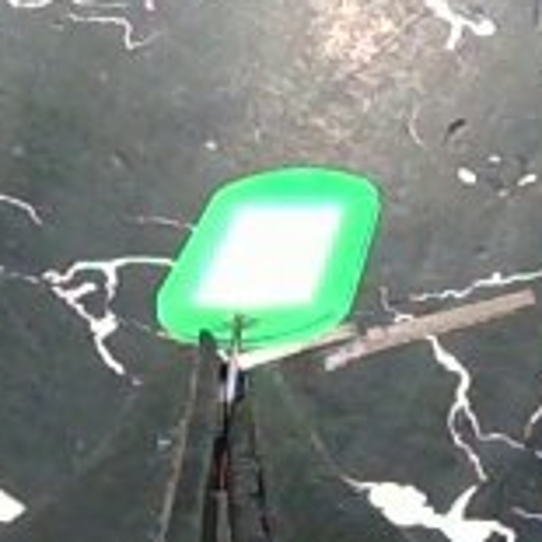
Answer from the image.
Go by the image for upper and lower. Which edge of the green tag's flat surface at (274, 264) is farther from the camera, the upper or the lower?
Upper

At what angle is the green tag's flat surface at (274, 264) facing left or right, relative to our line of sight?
1 deg right

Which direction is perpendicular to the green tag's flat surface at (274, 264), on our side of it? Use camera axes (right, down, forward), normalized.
(0.01, -0.66, -0.75)

